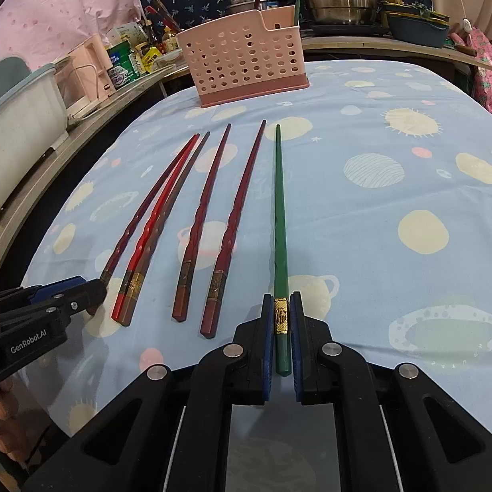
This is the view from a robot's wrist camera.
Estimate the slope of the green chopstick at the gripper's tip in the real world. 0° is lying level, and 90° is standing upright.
3°
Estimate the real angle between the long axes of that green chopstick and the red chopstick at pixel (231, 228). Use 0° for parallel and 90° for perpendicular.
7°
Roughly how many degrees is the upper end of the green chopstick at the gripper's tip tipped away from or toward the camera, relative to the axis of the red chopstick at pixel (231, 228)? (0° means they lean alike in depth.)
3° away from the camera
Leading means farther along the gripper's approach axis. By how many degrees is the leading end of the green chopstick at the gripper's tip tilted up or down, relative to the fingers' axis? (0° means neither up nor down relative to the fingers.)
35° up
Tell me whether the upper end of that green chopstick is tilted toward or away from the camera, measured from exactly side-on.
away from the camera
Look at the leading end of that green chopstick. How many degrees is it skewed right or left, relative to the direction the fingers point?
2° left
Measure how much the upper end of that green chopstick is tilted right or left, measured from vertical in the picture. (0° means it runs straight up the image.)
1° left
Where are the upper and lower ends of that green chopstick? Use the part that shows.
(278, 124) and (283, 376)
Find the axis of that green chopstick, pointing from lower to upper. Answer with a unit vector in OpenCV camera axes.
[0.07, -0.77, 0.63]
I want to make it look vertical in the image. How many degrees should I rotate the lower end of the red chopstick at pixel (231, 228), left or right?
turn it 15° right
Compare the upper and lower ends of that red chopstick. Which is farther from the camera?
the upper end
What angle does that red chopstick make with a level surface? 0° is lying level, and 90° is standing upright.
1°
